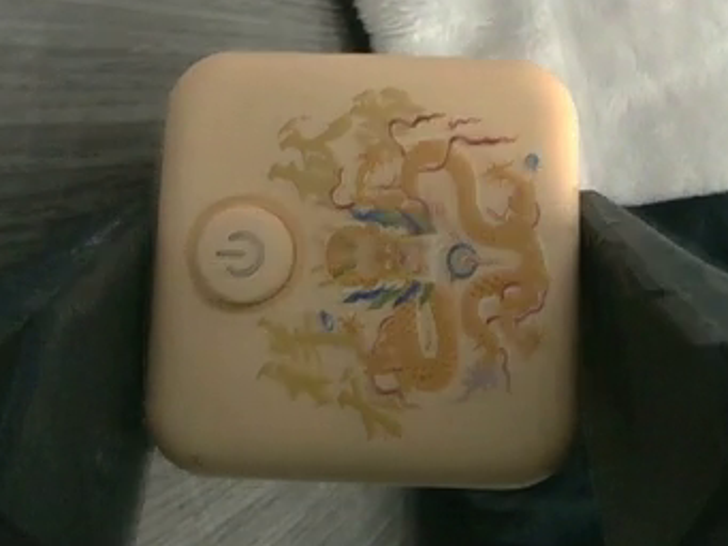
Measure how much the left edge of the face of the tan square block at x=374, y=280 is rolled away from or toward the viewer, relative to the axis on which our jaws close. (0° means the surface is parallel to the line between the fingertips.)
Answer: 2 degrees toward.
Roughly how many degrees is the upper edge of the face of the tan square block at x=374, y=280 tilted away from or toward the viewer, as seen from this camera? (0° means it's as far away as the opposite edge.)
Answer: 2 degrees away.
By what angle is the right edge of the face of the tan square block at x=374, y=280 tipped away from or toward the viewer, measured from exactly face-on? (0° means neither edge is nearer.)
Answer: 1 degree away.
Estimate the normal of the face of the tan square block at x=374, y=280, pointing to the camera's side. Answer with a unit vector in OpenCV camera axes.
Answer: [0.01, -0.05, -1.00]
